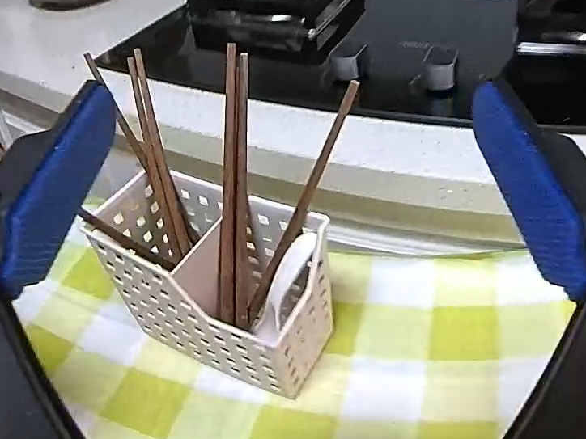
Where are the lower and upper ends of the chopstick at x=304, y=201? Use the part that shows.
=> x=248, y=317 and x=356, y=81
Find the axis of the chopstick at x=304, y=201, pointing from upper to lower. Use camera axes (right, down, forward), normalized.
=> x=-0.34, y=0.79, z=0.51
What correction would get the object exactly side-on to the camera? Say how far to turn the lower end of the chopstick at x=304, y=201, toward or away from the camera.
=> Turn it 30 degrees toward the camera.
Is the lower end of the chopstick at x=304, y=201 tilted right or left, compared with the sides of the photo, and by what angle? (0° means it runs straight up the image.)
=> 24 degrees left.
